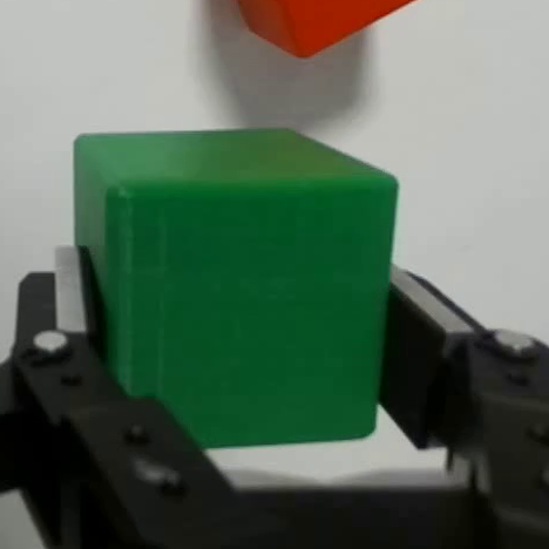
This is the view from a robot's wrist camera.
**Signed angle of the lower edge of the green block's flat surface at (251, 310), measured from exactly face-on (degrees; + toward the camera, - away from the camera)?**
-23

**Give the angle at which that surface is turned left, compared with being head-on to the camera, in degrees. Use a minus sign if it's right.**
-18

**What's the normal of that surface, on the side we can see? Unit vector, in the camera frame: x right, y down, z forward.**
(0.31, 0.34, -0.89)

